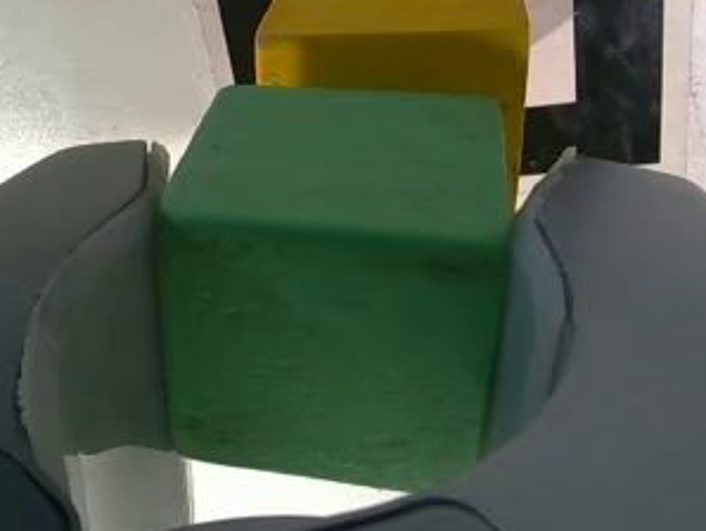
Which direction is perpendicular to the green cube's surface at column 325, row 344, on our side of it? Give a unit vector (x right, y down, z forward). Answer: [-0.08, 0.50, -0.86]
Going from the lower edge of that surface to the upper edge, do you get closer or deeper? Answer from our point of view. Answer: Closer.
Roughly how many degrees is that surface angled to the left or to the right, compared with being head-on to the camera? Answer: 8 degrees left.
